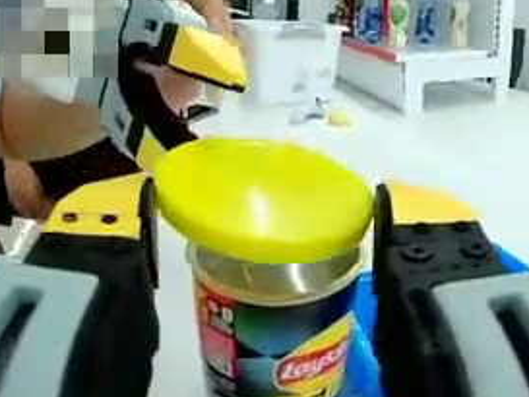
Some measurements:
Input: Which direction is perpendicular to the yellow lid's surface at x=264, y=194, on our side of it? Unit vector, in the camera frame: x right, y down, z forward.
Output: [0.08, -0.75, -0.65]
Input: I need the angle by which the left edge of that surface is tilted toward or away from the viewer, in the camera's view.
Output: 7 degrees toward the viewer
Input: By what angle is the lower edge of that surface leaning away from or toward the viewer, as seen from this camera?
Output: 50 degrees toward the viewer
